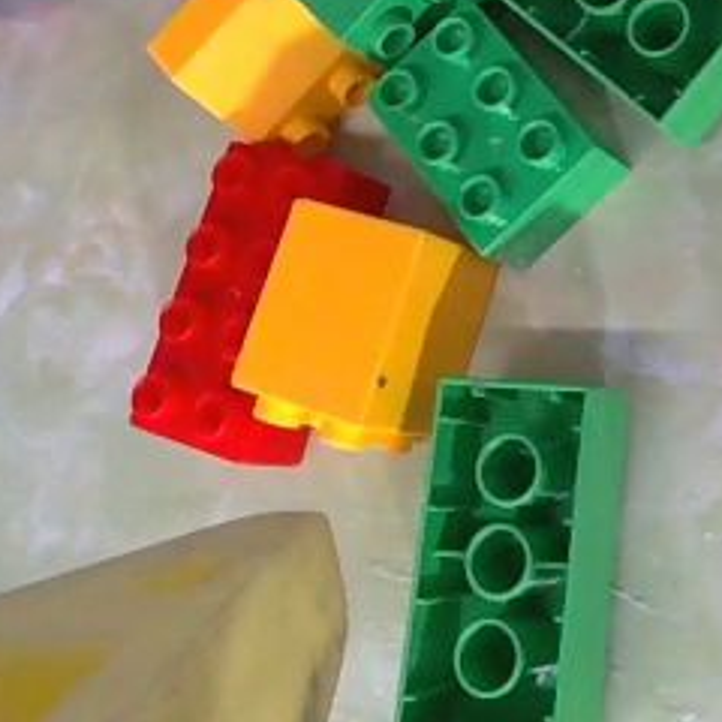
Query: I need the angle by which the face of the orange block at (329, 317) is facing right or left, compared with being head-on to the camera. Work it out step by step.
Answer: Normal (right, down, forward): [-0.52, -0.12, -0.84]
Result: left by 33 degrees
